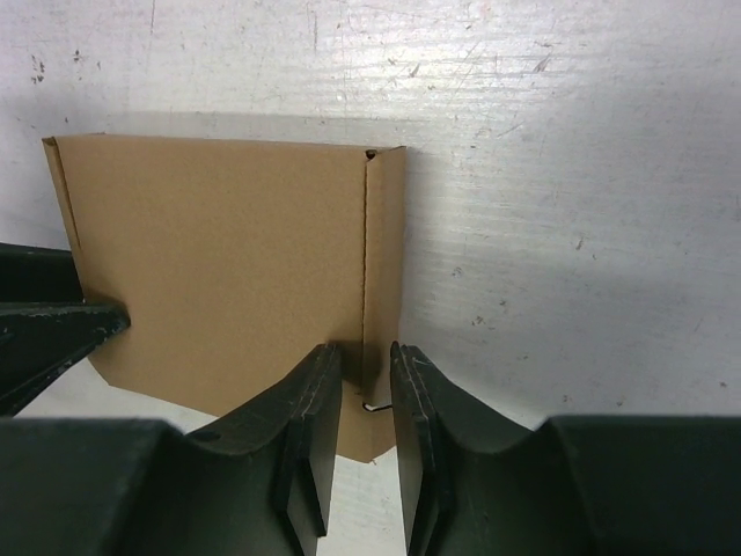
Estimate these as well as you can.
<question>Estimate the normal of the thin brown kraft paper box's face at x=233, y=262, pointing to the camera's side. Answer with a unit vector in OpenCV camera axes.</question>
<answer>[-0.36, 0.32, -0.88]</answer>
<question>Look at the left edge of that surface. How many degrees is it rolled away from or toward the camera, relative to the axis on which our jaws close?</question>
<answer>21° away from the camera</answer>
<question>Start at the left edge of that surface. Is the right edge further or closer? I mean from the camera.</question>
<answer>closer</answer>
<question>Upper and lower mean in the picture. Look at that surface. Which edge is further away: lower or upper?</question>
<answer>the lower edge</answer>
